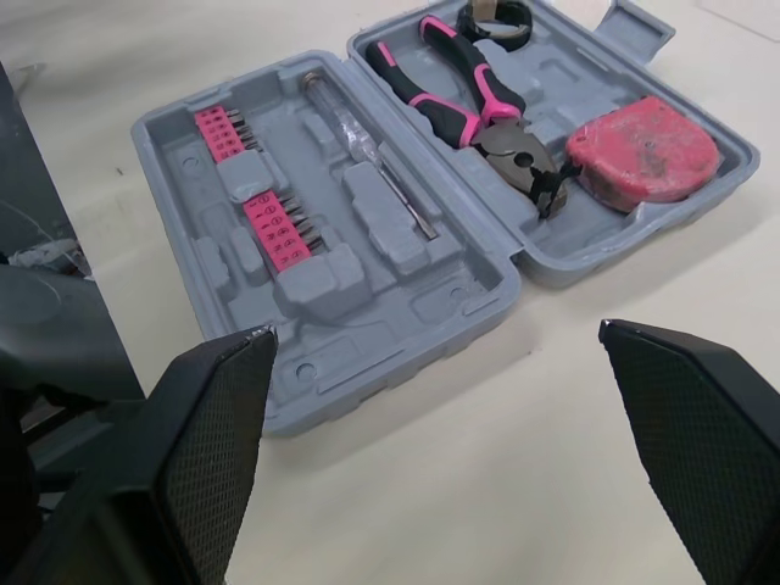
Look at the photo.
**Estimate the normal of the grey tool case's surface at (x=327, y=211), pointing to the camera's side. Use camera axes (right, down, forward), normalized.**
x=-0.08, y=-0.51, z=-0.85

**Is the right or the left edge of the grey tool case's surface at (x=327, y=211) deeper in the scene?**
left

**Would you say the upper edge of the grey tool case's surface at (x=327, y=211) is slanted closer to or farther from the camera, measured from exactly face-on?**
farther

